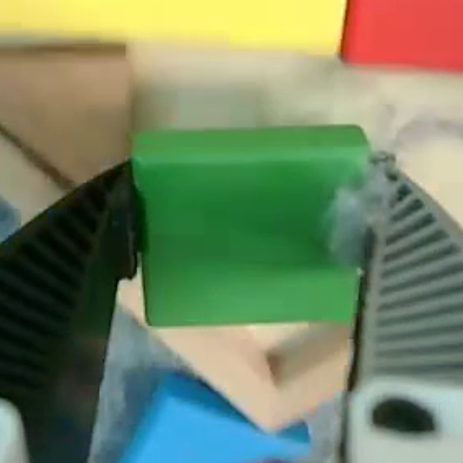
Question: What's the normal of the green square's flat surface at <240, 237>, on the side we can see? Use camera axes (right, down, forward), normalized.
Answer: x=0.04, y=0.63, z=-0.78

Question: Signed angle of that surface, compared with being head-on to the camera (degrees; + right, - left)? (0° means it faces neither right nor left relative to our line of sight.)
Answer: 3

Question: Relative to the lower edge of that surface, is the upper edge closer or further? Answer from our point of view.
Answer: Closer.

